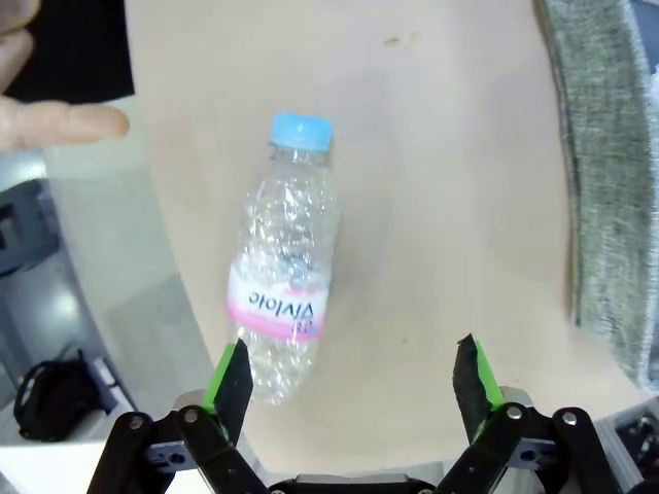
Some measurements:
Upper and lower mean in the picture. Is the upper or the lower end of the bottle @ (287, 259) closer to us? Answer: Upper.
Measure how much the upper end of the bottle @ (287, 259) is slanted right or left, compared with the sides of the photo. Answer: Right by 6°.
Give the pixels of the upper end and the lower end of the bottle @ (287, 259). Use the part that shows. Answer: (304, 115) and (274, 404)
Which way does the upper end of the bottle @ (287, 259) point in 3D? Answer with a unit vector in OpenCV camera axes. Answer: (0.12, -0.97, -0.19)
